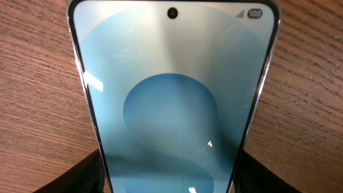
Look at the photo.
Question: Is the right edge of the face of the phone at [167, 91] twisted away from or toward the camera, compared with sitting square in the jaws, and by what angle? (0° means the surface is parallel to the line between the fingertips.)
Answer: 0°.

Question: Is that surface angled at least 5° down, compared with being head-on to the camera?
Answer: Yes.

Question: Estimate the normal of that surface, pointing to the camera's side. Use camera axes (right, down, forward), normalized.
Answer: (0.00, 0.39, -0.92)

